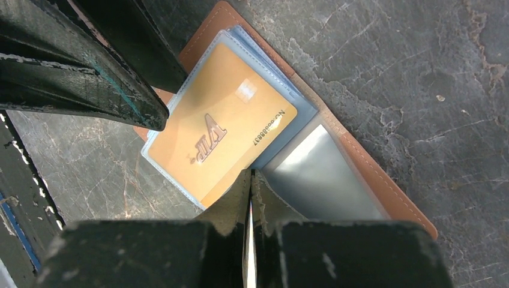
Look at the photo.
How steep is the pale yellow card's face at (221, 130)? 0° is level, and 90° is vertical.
3 degrees.
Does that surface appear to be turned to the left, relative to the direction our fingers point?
Yes.
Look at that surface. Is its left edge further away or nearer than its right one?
Further away.
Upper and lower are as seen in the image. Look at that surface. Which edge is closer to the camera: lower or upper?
The upper edge.
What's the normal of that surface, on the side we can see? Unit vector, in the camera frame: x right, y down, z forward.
[-0.27, 0.24, -0.93]
